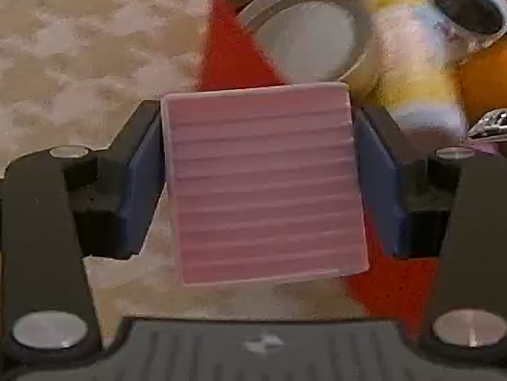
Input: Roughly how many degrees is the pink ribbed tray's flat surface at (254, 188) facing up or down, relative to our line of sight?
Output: 2° down.
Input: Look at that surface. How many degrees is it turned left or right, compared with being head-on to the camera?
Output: 2° left.
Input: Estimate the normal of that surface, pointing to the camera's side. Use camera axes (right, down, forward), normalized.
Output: x=-0.03, y=0.04, z=-1.00
